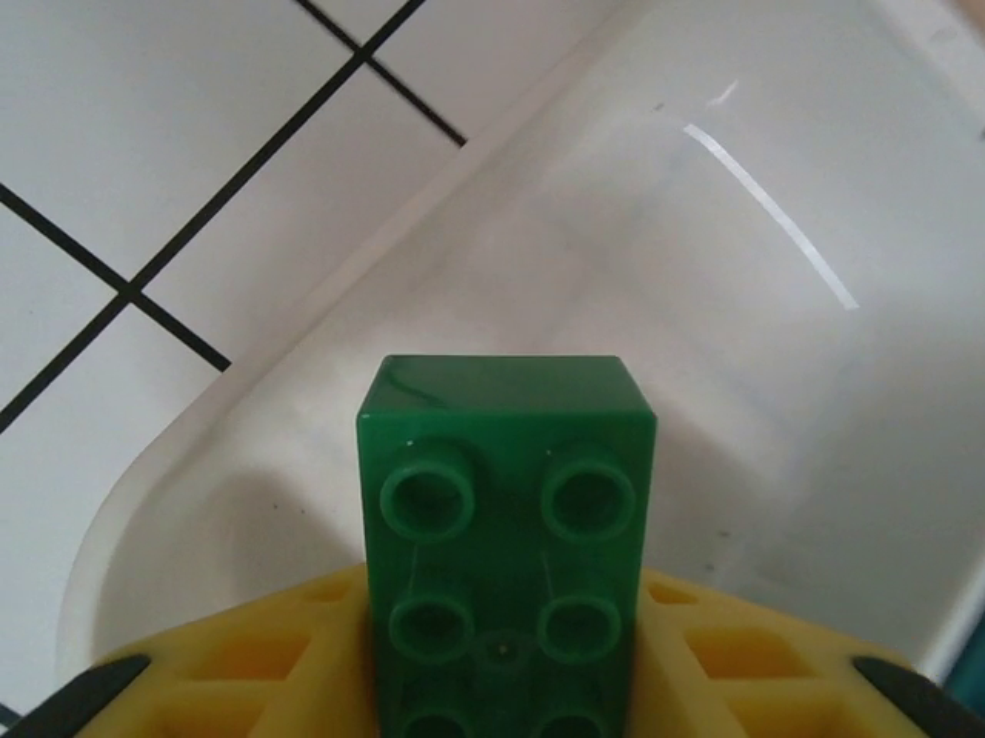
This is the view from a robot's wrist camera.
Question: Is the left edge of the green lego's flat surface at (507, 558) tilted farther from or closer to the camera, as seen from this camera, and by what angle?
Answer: 3 deg closer

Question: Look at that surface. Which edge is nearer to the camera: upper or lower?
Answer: upper

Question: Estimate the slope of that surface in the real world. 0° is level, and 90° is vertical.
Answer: 24 deg

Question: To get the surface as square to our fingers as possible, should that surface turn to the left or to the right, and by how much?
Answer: turn it 2 deg left

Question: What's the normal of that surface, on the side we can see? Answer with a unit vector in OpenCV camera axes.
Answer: x=0.02, y=0.27, z=-0.96

